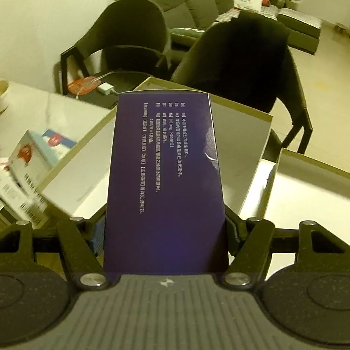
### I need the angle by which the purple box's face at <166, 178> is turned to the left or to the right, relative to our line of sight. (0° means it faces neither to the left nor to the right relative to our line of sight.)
1° right

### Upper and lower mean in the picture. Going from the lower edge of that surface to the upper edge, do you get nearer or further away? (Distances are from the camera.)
further away

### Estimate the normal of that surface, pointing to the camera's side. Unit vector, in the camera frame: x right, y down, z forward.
[0.04, -0.37, -0.93]

